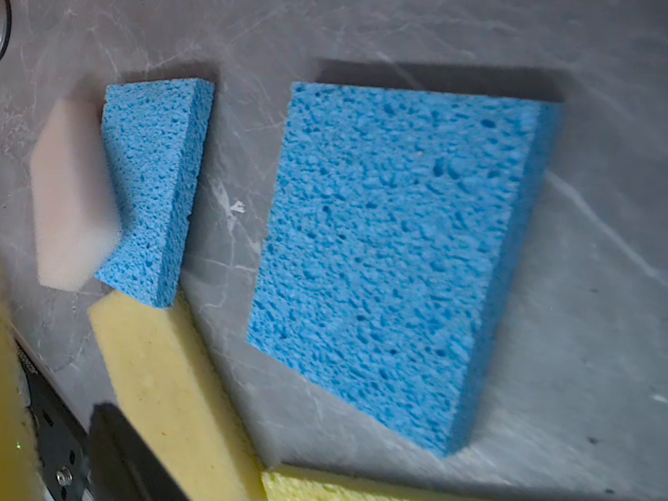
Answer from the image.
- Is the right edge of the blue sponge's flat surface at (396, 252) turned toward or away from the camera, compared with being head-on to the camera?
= Toward
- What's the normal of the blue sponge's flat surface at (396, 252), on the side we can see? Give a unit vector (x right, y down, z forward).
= x=-0.49, y=0.11, z=-0.87
